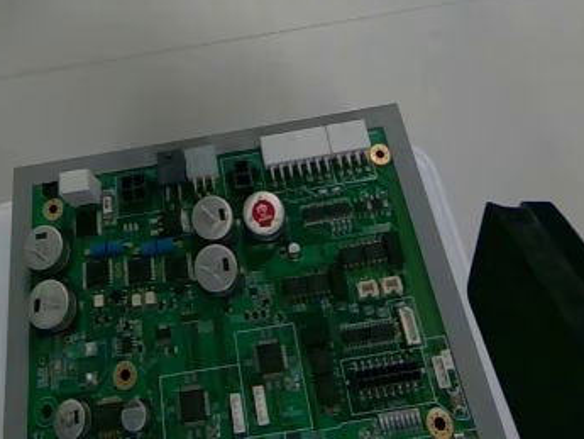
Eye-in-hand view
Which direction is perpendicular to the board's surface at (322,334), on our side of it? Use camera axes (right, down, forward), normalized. x=-0.01, y=-0.16, z=-0.99
